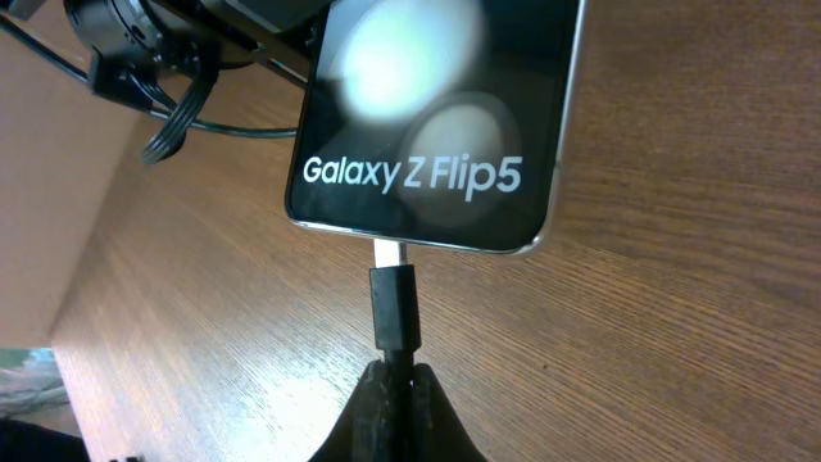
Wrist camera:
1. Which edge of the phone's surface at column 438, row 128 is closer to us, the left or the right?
Right
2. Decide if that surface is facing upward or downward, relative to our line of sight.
Up
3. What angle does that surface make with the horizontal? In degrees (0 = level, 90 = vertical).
9 degrees
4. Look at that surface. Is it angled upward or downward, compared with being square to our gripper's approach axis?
Up
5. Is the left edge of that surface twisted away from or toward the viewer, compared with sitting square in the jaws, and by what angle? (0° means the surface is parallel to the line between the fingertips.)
30 degrees away
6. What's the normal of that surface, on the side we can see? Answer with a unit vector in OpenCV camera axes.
(-0.50, -0.14, -0.85)
